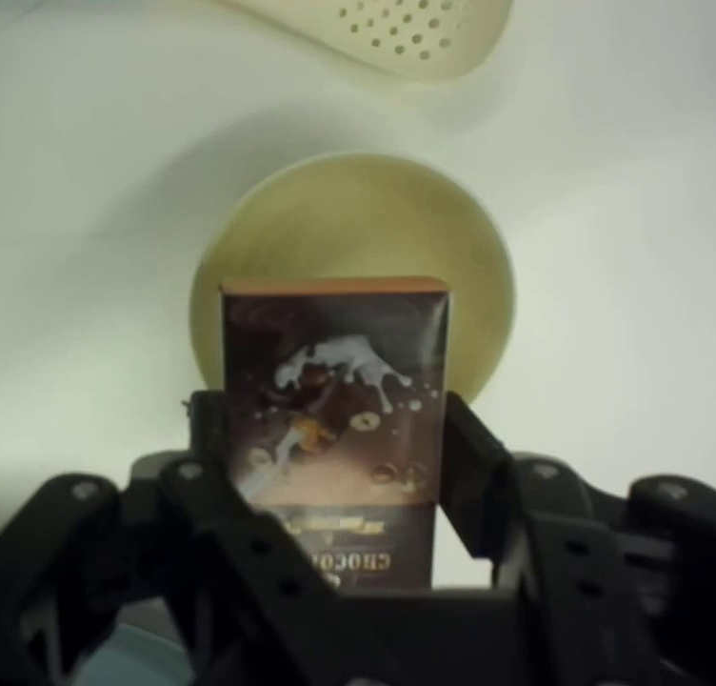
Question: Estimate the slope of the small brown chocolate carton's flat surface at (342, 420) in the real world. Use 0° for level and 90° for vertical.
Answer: 8 degrees

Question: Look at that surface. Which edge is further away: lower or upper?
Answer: lower

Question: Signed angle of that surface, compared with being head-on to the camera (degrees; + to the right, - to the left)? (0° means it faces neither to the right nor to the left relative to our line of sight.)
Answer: 11

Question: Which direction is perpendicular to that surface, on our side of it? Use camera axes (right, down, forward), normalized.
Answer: x=0.21, y=0.20, z=-0.96

